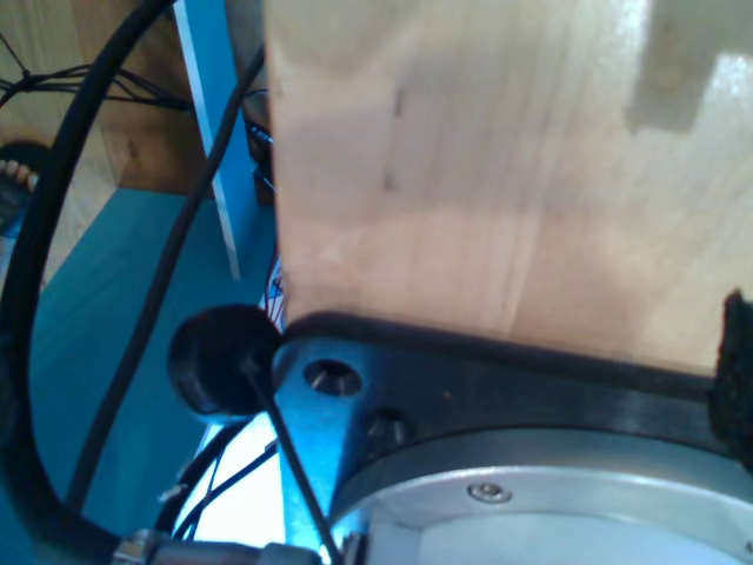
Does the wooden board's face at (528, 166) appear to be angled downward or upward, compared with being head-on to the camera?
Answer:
downward
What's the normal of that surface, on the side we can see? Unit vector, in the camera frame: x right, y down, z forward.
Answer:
[-0.17, 0.68, -0.71]
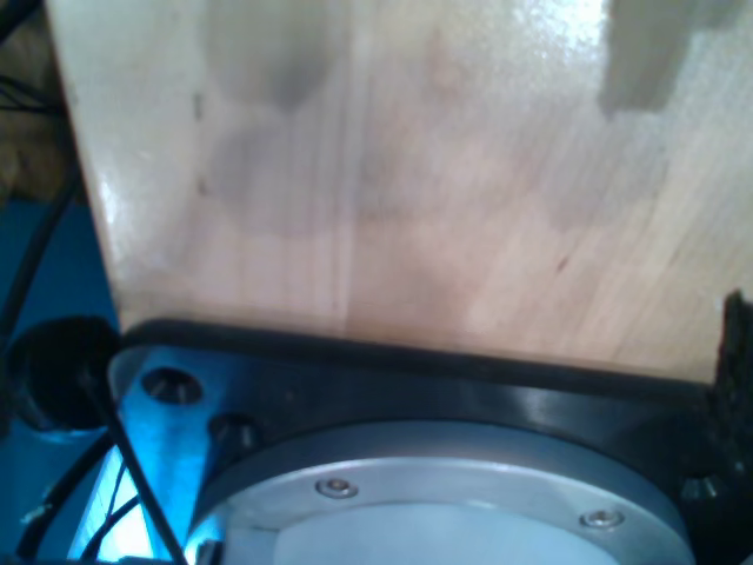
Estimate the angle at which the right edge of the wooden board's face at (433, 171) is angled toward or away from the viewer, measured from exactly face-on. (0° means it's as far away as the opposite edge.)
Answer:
0 degrees
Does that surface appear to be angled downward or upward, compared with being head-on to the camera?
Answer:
downward
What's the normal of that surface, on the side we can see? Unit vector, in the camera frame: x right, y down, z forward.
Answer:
[-0.06, 0.68, -0.73]
